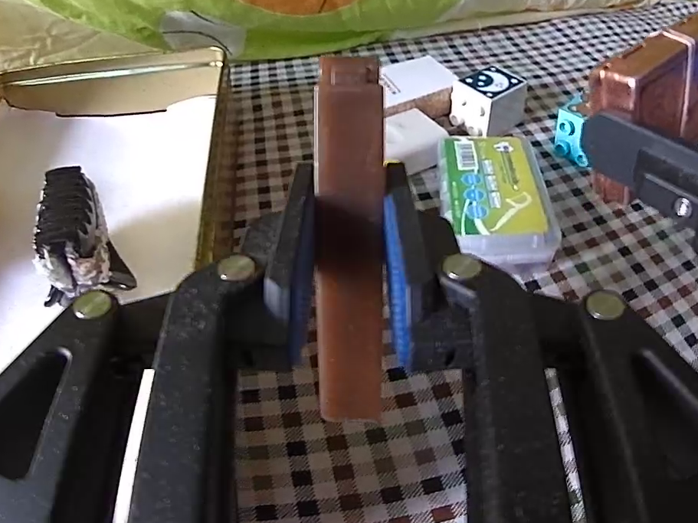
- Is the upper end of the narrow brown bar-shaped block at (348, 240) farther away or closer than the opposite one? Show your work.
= Ends: upper (348, 57); lower (348, 420)
Axis, lower to upper (right, down, forward): x=0.00, y=-0.95, z=-0.31
Result: closer
